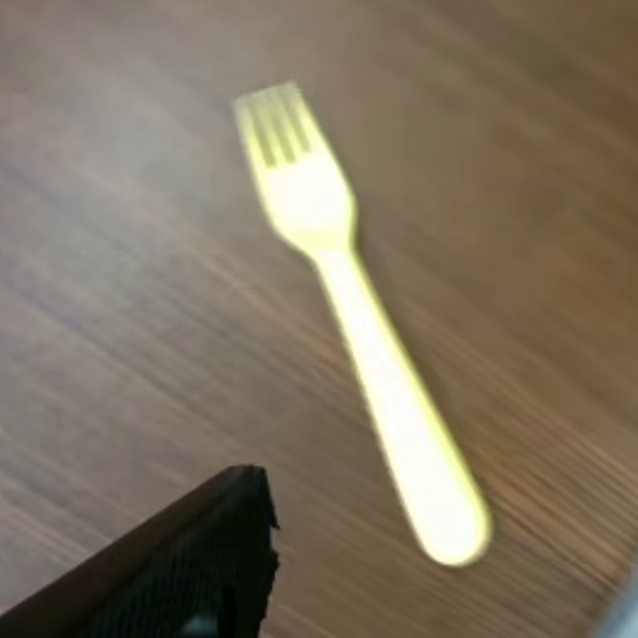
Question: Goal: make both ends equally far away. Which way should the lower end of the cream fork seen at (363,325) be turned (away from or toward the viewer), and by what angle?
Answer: turn it 7° away from the viewer

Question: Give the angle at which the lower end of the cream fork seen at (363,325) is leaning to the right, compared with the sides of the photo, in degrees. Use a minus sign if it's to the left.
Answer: 24

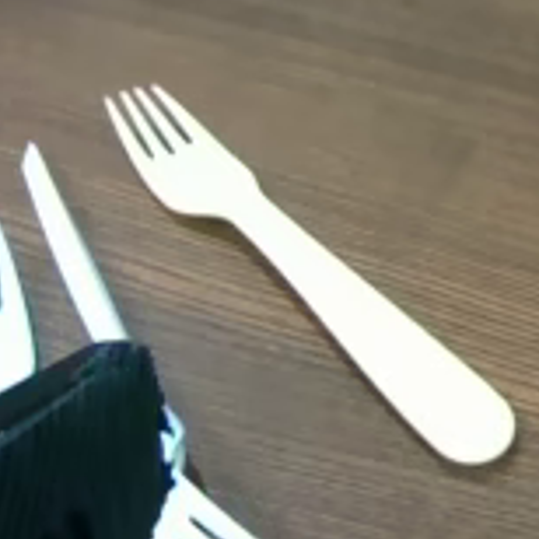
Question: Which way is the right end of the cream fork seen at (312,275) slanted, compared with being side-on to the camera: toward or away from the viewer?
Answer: toward the viewer

